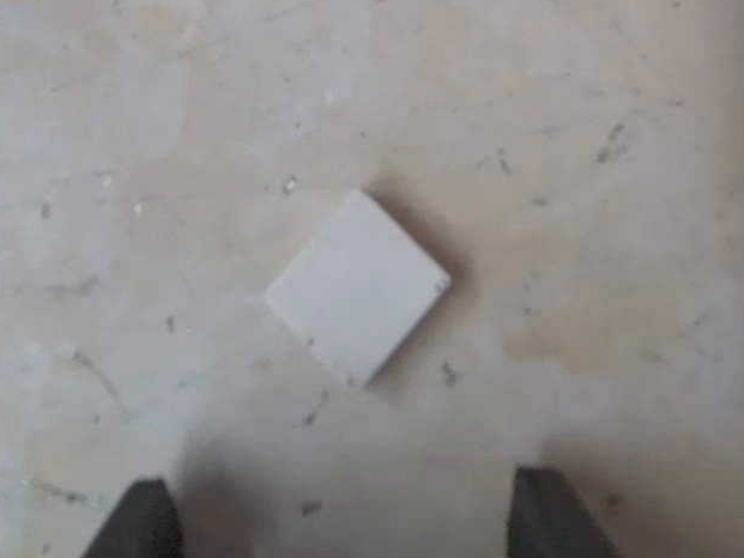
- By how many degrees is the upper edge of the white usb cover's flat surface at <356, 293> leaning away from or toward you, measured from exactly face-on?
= toward by 4 degrees
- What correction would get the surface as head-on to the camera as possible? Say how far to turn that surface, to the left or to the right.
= turn it right by 3 degrees
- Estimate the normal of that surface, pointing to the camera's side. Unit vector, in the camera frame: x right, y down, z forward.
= [-0.04, 0.05, -1.00]
